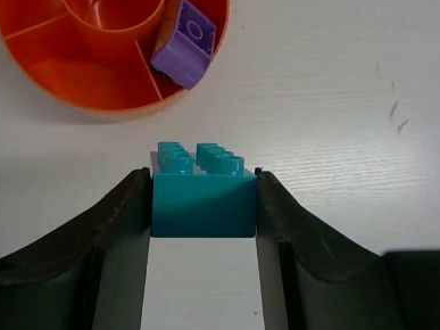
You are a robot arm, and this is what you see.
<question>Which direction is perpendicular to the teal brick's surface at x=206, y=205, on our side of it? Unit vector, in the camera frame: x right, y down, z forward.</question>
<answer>(0.12, 0.17, -0.98)</answer>
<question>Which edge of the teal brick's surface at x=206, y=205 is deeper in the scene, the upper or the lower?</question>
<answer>Lower.</answer>
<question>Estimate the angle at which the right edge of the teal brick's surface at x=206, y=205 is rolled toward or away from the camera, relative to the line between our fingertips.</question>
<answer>Away by 7°.</answer>
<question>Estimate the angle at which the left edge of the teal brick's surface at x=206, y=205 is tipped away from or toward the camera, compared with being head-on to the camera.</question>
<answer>Toward by 5°.</answer>
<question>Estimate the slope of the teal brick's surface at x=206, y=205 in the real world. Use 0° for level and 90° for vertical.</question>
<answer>11°.</answer>
